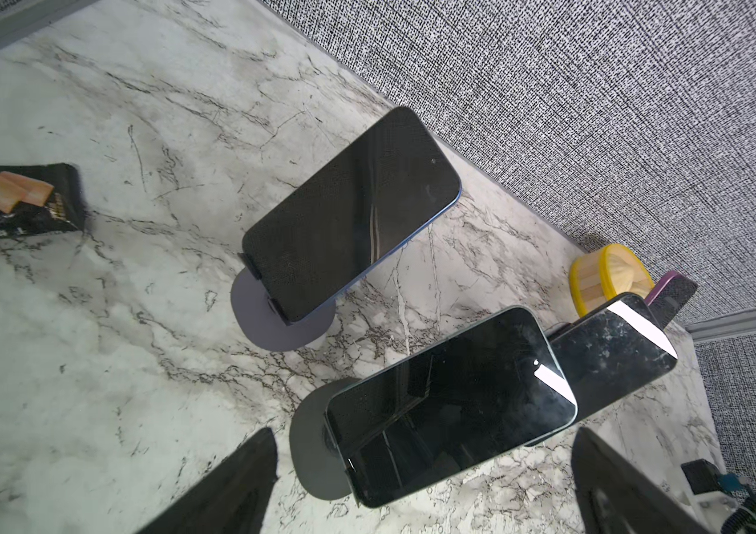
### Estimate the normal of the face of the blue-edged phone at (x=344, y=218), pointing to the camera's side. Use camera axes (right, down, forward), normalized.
x=-0.27, y=-0.01, z=-0.96

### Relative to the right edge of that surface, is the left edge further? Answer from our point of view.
Yes.

